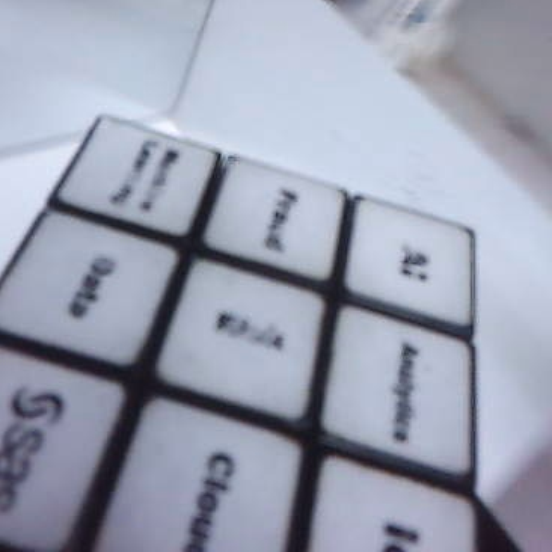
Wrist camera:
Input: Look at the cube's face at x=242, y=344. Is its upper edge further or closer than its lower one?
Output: further
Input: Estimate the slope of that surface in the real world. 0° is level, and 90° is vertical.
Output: 17 degrees
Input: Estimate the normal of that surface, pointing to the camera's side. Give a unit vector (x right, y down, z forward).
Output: (0.21, -0.62, -0.76)
